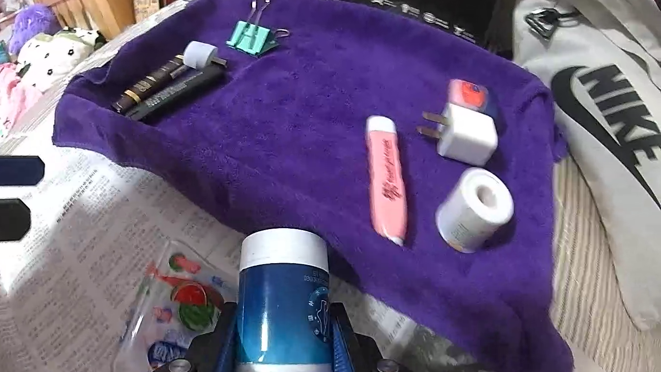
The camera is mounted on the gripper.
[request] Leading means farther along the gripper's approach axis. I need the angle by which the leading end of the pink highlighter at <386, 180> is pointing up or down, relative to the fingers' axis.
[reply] 53° up
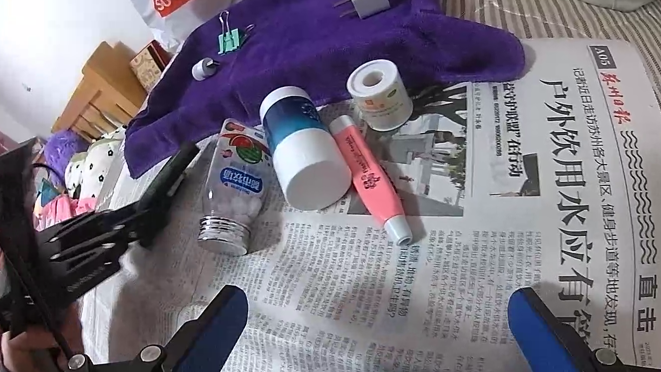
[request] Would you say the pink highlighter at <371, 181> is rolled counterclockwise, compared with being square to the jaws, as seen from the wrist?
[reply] Yes
